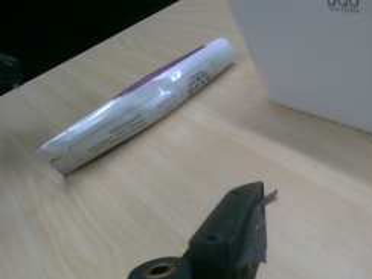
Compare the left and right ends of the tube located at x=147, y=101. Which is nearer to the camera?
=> left
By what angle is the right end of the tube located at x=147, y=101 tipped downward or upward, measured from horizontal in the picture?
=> 32 degrees up
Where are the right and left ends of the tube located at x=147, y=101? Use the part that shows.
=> x=232, y=47 and x=47, y=164
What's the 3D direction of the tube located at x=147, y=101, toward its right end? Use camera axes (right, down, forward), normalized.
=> [0.75, -0.60, 0.27]
